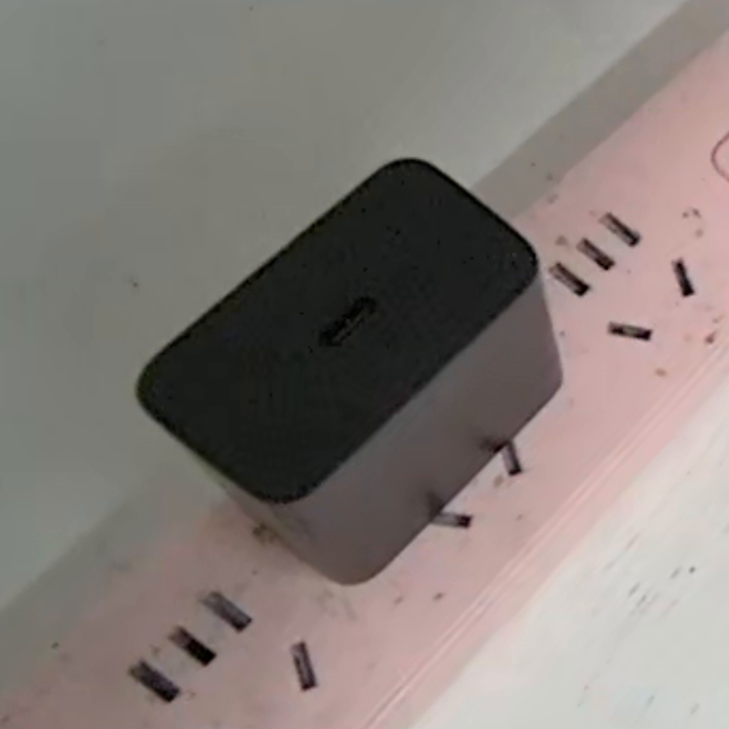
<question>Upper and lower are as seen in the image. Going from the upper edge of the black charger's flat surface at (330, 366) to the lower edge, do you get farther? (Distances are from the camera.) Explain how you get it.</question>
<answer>Normal (right, down, forward): x=-0.17, y=-0.32, z=-0.93
Result: no</answer>
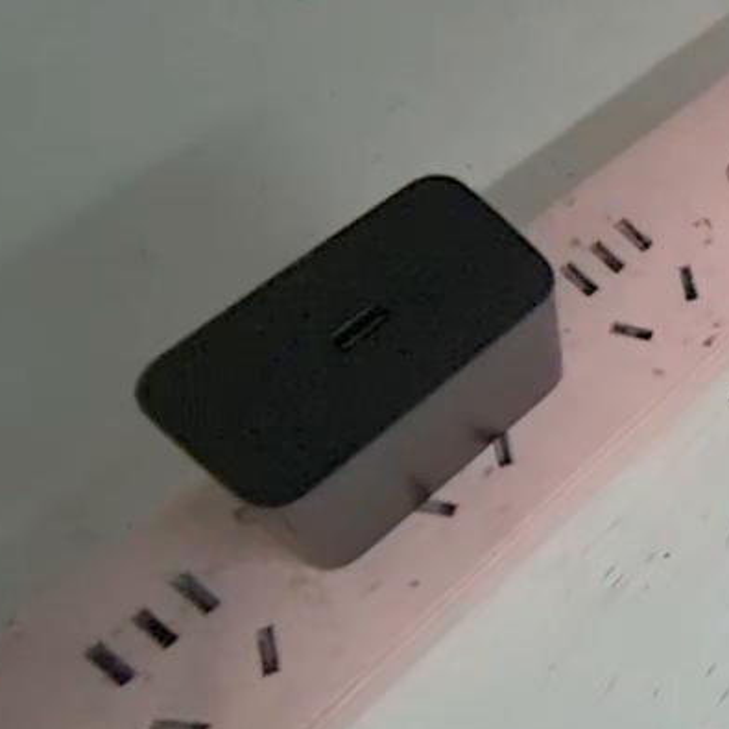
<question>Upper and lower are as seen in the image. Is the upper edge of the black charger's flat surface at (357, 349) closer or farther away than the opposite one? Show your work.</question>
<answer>Normal (right, down, forward): x=-0.13, y=-0.29, z=-0.95
Result: farther away</answer>
